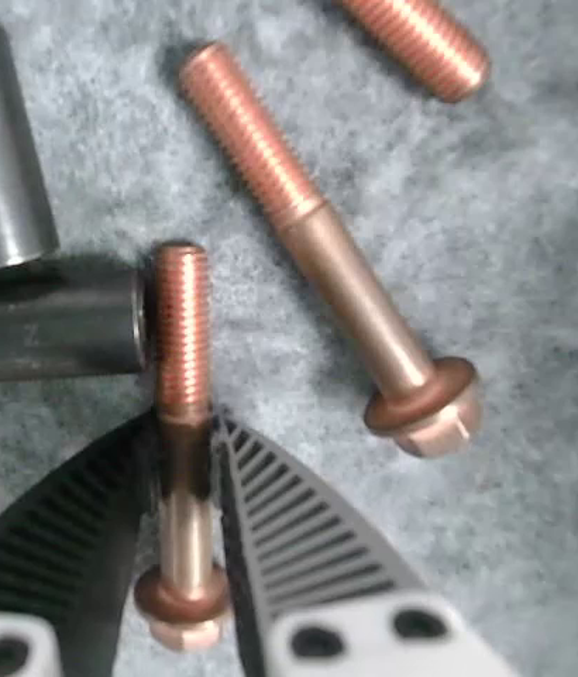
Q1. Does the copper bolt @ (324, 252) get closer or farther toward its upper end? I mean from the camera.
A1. Closer

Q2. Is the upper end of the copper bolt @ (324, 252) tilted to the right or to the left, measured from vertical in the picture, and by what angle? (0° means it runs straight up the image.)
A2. Left by 34 deg

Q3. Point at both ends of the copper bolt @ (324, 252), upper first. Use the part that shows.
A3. (193, 54) and (455, 449)

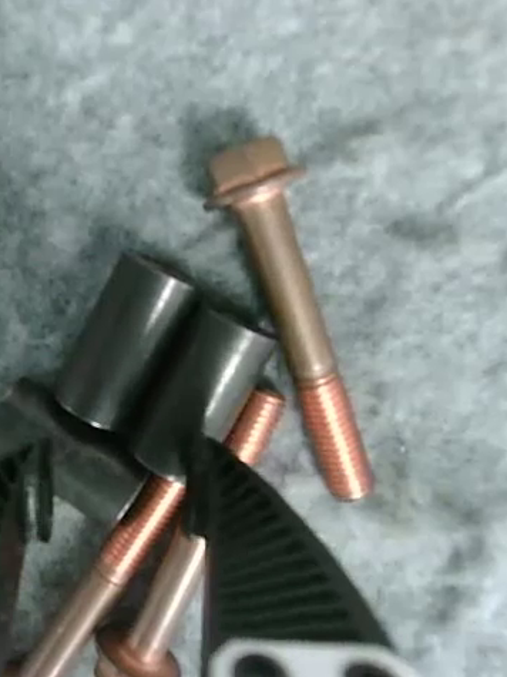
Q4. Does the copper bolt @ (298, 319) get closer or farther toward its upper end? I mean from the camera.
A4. Closer

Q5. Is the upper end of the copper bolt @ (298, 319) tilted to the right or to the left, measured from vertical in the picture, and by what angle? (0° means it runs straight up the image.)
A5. Left by 18 deg

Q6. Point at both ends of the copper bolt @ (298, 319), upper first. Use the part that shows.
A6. (243, 144) and (355, 499)

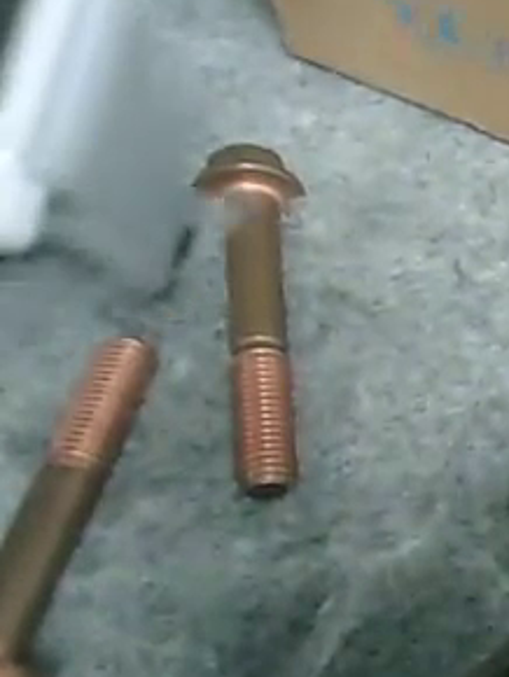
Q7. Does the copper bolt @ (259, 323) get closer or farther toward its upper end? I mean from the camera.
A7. Farther

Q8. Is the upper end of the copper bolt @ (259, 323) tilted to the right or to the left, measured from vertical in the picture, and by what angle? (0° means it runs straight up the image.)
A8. Left by 2 deg

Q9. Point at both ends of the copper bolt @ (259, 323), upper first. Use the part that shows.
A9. (253, 145) and (264, 496)

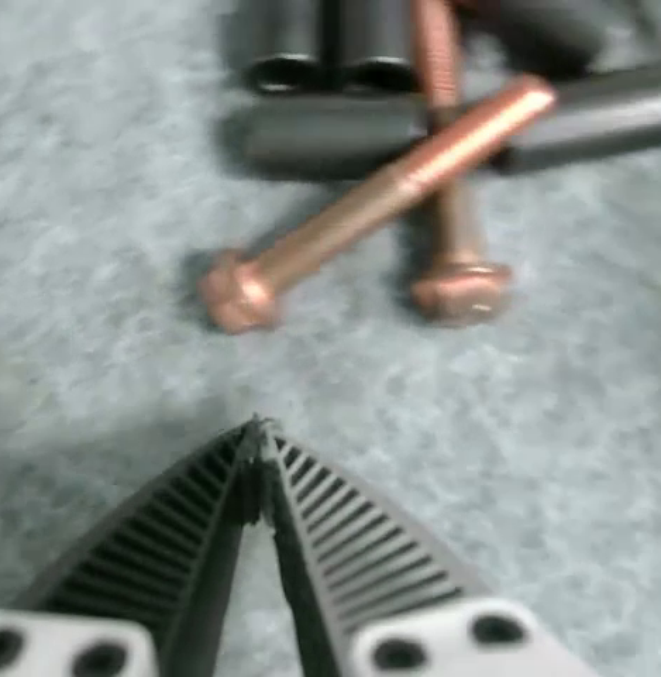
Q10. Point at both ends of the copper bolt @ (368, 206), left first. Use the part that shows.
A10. (210, 314) and (549, 82)

